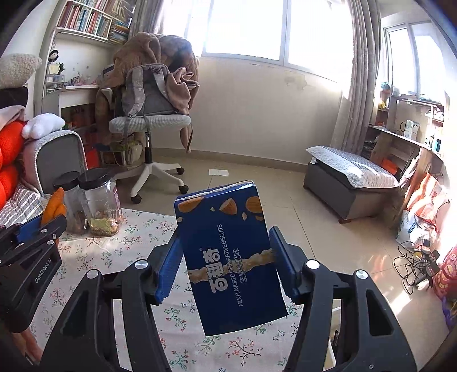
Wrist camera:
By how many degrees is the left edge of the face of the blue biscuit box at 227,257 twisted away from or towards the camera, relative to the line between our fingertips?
Away from the camera by 2 degrees.

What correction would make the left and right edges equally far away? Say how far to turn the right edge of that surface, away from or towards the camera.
Turn it away from the camera by 2 degrees.

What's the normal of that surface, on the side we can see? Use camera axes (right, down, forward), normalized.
[-0.03, -0.27, -0.96]

